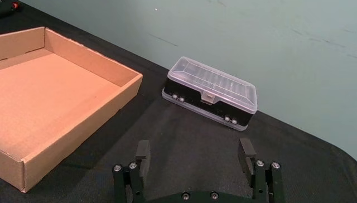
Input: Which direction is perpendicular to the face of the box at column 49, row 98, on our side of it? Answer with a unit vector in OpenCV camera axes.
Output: x=0.32, y=-0.78, z=-0.54
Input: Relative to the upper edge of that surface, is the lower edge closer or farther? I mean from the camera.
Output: Closer.
